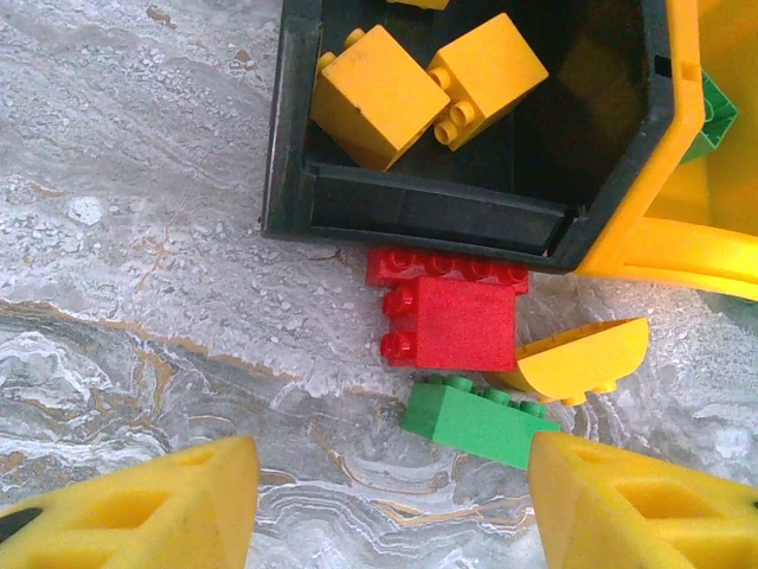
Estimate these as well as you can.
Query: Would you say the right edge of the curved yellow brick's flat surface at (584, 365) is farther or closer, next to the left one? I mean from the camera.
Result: Farther
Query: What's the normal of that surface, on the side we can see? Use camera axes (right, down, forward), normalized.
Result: x=0.29, y=-0.14, z=-0.95
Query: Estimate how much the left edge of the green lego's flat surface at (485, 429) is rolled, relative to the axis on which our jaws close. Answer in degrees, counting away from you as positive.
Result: -17
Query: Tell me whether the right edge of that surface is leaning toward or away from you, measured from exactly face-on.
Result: Away
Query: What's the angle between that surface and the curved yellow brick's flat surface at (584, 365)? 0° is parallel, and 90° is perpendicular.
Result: 1°
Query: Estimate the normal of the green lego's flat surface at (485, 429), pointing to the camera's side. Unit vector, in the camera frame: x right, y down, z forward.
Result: x=0.27, y=-0.14, z=-0.95
